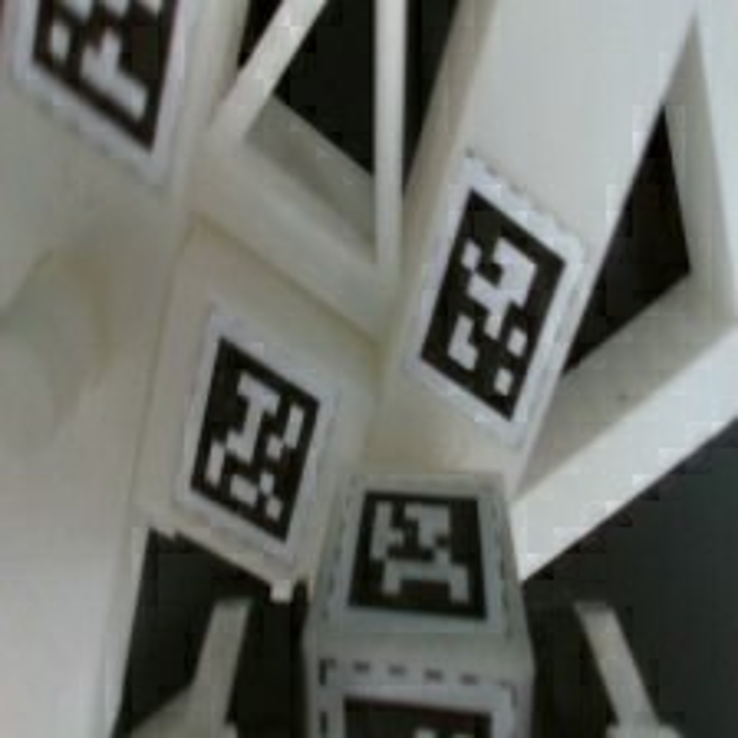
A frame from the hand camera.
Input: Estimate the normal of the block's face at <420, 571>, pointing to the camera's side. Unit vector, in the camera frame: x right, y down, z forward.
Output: (0.02, -0.89, -0.46)
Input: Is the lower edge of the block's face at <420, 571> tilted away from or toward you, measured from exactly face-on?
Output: Toward me
